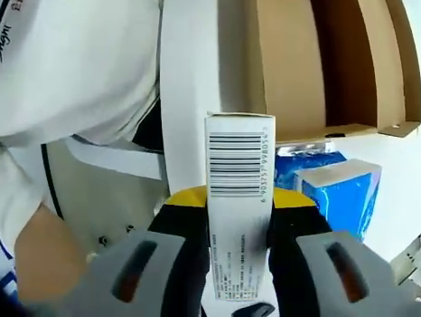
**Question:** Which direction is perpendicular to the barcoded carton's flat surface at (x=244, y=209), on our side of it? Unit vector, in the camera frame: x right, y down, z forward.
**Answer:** [-0.12, 0.20, -0.97]

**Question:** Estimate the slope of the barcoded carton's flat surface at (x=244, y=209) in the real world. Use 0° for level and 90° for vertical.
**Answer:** 7 degrees

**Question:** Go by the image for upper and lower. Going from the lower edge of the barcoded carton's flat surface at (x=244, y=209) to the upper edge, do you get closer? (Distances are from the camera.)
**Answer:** yes

